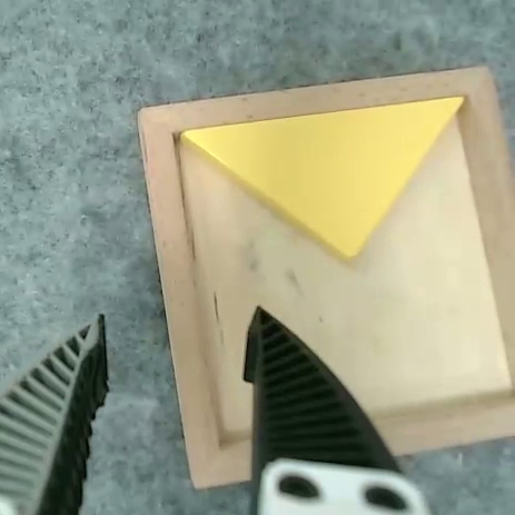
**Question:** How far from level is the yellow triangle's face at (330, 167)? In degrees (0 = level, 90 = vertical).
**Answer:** 1 degree.

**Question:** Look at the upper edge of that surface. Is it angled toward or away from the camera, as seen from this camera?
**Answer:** Away.

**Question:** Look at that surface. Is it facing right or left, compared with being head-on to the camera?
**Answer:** Right.

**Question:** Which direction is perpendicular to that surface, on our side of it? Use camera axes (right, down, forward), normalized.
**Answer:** (0.24, -0.13, -0.96)

